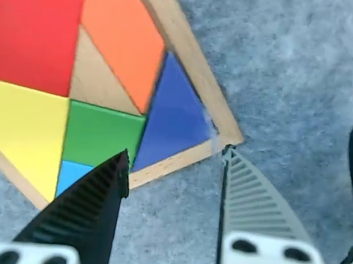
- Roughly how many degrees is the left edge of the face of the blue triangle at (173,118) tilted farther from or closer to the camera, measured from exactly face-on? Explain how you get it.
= Normal (right, down, forward): (0.08, 0.51, -0.85)
Result: Closer by 5 degrees
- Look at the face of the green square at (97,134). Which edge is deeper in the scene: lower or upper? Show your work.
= Normal (right, down, forward): (0.06, 0.51, -0.86)
Result: Lower
